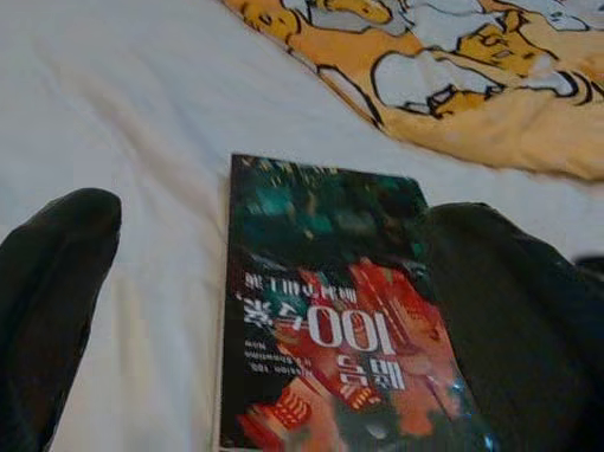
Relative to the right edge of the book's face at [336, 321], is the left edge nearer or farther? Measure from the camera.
Nearer.

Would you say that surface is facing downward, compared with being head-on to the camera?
No.

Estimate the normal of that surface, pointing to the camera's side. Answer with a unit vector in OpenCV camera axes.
[0.23, -0.70, -0.68]

